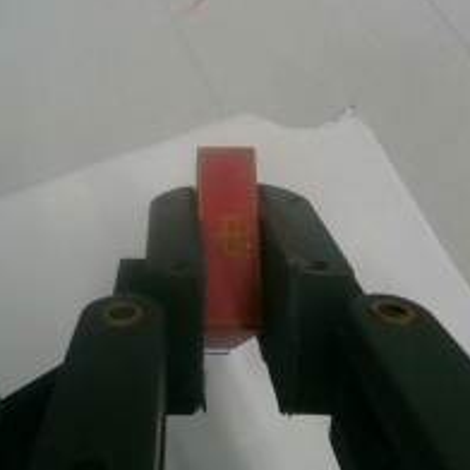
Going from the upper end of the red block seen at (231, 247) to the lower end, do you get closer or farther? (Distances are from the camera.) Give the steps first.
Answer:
Ends: lower (234, 348); upper (229, 148)
Axis, upper to lower (right, down, forward): (0.02, 0.94, -0.34)
Result: closer
